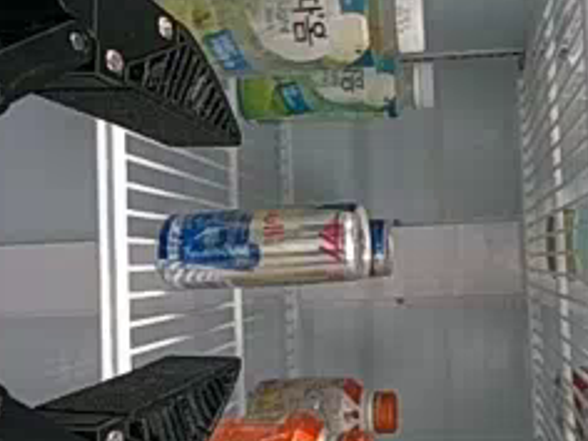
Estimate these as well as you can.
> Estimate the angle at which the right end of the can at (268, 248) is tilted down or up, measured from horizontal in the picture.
3 degrees up
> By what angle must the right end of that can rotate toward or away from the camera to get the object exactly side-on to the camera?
Turn it 20 degrees away from the camera
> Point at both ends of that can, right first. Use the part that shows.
(368, 243) and (157, 253)
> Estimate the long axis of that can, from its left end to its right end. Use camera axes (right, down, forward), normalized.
(0.96, -0.06, -0.28)
